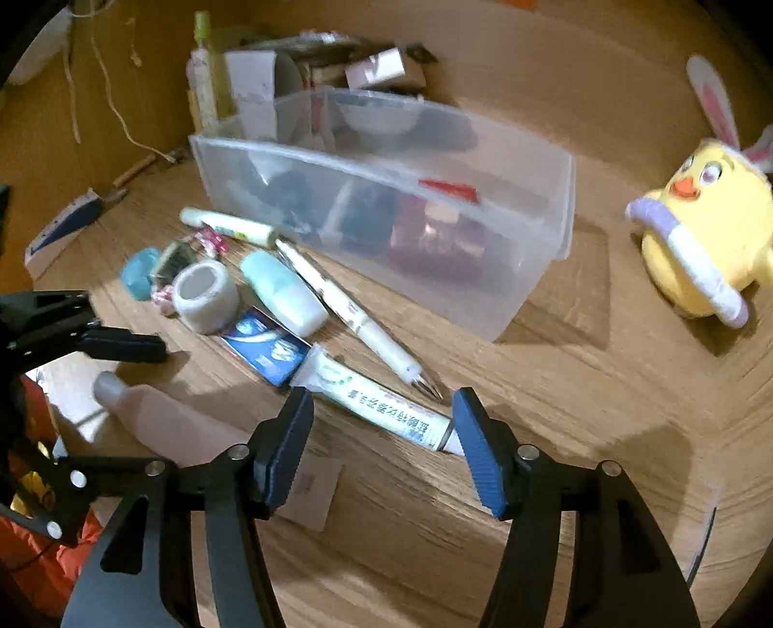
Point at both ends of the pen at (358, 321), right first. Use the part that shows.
(440, 400) and (278, 240)

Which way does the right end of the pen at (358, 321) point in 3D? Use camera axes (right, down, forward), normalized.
x=0.67, y=0.61, z=-0.43

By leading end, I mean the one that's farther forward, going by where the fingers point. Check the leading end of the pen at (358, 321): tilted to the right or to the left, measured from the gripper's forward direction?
to the left

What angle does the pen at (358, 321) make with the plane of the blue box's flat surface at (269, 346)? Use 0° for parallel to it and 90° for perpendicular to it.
0 degrees

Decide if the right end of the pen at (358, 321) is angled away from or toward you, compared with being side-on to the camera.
toward me

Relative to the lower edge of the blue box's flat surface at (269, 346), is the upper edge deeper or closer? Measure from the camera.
deeper

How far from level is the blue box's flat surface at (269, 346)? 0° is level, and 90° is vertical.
3 degrees

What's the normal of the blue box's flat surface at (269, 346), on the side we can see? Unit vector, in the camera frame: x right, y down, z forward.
x=0.00, y=-0.57, z=-0.82

